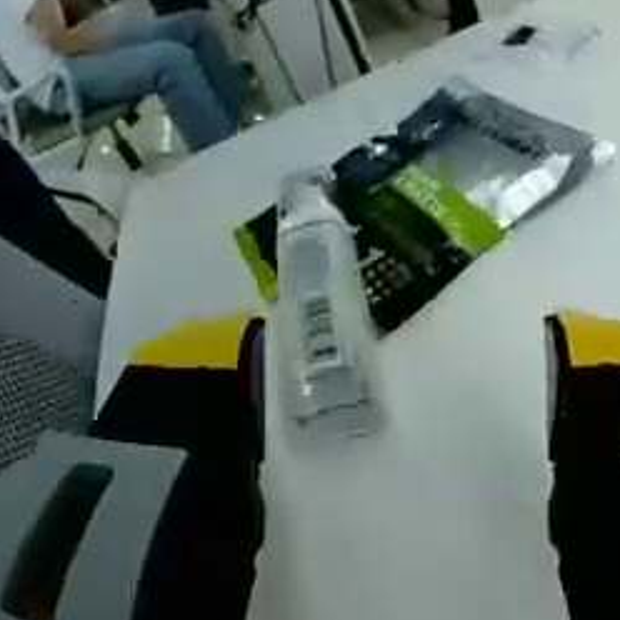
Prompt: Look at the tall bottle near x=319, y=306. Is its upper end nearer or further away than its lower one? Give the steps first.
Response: Ends: upper x=309, y=172; lower x=334, y=438
Axis, lower to upper (right, down, forward): x=-0.04, y=-0.75, z=0.66
Result: Further away.

